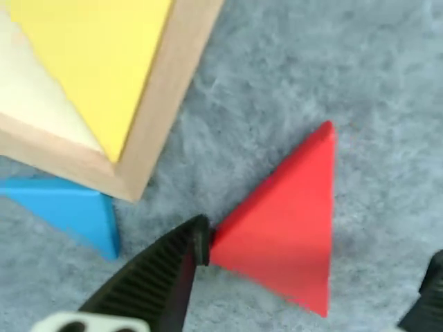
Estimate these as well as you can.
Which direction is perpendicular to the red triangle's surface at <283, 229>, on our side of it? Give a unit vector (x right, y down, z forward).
(-0.08, 0.56, -0.82)
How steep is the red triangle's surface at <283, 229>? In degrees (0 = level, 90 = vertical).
1 deg
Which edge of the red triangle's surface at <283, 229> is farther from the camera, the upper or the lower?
lower
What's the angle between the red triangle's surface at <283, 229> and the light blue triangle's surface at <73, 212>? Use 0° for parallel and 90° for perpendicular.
4 deg
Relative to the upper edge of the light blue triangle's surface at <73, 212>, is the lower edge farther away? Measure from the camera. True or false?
true
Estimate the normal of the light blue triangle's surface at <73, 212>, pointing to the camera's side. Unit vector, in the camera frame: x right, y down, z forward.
(-0.02, 0.54, -0.84)
